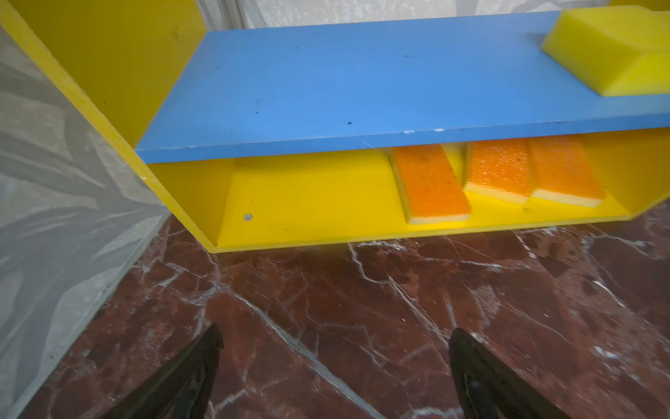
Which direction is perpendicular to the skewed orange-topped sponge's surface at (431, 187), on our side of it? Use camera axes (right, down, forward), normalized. (-0.04, -0.57, -0.82)
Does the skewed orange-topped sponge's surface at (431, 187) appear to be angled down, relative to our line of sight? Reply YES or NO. NO
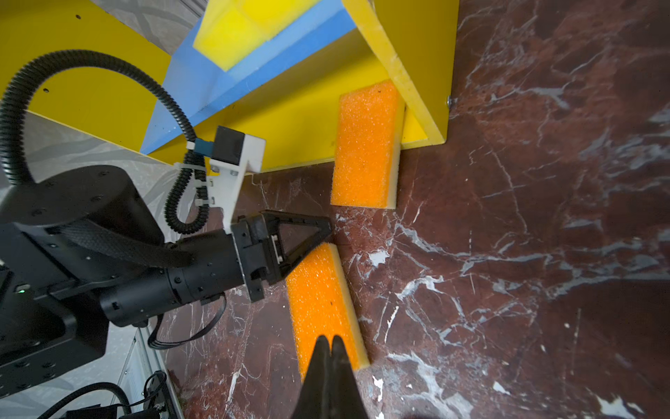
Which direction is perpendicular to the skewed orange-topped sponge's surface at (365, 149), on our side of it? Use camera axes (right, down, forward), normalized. (-0.65, -0.10, -0.75)
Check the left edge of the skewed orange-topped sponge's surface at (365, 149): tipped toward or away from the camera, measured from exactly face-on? Away from the camera
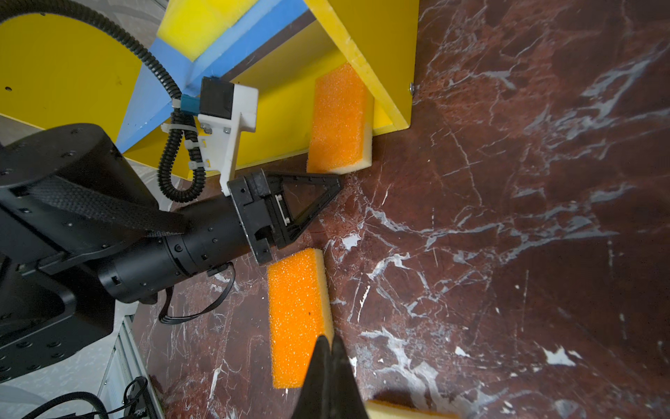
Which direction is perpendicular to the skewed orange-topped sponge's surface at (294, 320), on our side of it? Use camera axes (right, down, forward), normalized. (-0.59, -0.25, -0.77)
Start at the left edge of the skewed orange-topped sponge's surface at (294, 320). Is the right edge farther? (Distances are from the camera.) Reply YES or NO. NO
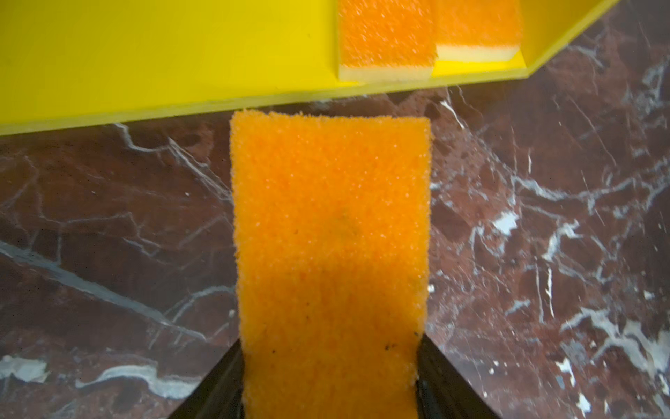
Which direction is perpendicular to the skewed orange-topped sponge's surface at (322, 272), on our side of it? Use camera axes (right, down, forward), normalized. (0.04, 0.03, -1.00)
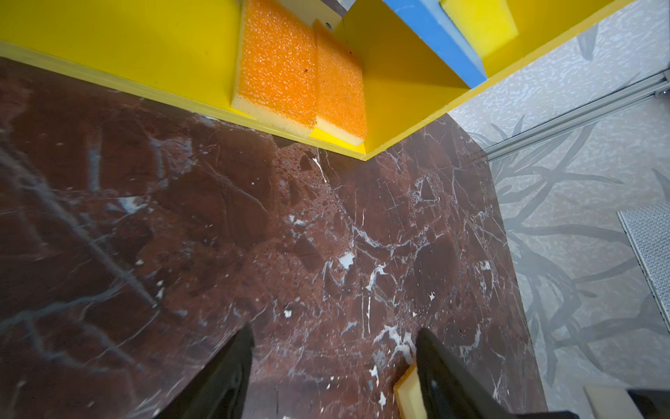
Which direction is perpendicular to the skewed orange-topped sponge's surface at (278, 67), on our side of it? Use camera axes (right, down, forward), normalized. (0.61, -0.26, -0.75)
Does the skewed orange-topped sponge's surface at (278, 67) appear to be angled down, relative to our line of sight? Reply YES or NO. NO
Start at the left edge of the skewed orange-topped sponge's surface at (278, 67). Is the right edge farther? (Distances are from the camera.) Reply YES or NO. YES
